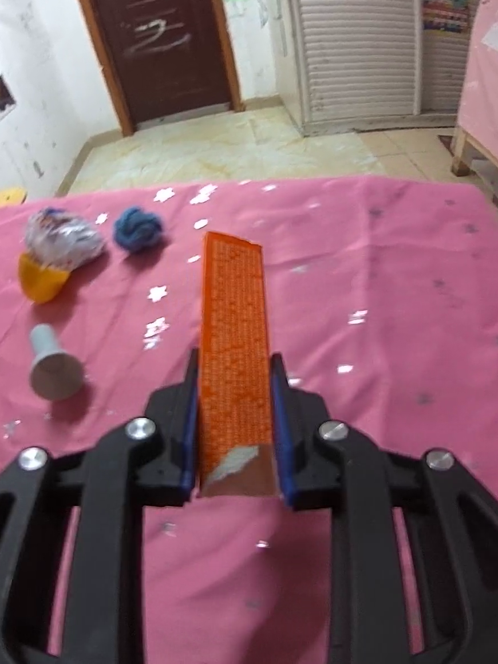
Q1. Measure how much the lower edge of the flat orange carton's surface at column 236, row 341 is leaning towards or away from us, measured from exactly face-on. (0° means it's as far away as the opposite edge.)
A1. 22° towards us

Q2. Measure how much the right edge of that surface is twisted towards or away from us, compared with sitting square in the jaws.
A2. 14° away from us

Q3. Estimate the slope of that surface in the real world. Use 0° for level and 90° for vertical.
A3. 26°

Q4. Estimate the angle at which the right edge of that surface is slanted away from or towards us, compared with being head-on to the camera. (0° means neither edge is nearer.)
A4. 16° away from us

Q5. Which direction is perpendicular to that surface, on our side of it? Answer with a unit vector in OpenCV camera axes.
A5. [0.28, -0.39, -0.88]

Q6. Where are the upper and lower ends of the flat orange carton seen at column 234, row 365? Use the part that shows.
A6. column 231, row 231 and column 237, row 497

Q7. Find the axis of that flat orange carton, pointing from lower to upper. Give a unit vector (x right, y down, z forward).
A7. [-0.04, -0.93, 0.38]

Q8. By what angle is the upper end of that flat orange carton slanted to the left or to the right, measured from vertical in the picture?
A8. 1° to the left

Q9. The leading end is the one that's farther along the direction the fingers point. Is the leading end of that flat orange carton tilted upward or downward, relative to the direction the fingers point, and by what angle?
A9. 45° upward

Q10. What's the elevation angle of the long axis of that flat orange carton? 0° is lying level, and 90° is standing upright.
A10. 12°

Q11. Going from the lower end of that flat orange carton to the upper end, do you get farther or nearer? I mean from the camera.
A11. Farther

